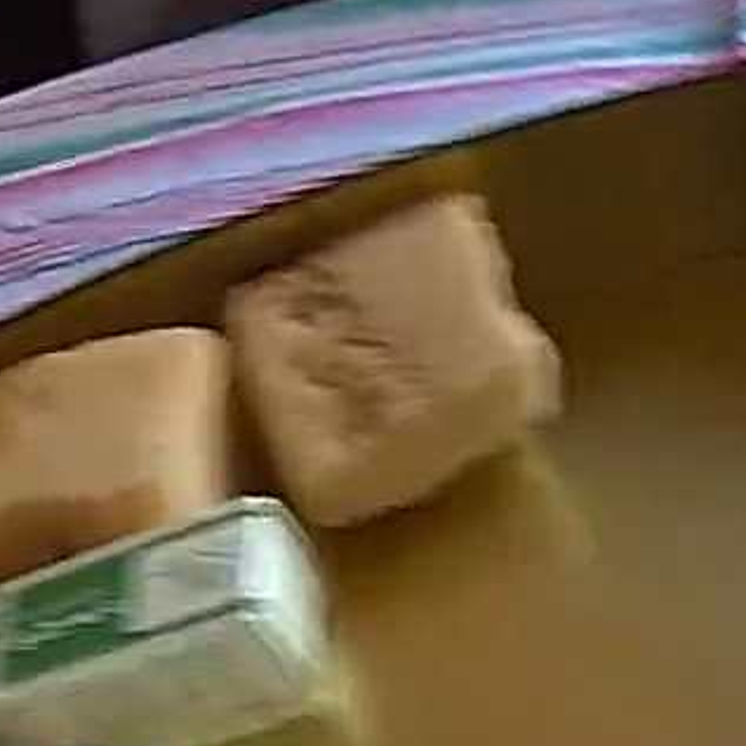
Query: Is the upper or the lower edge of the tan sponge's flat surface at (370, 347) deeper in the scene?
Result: upper
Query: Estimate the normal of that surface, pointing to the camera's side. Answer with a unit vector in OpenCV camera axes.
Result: (-0.33, -0.67, -0.67)
